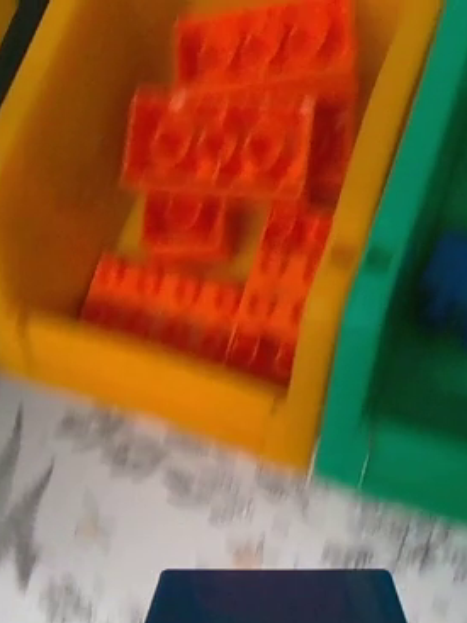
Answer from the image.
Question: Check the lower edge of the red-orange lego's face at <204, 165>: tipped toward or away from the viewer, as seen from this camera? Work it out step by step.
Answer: Normal (right, down, forward): x=-0.21, y=-0.18, z=-0.96
Result: Toward

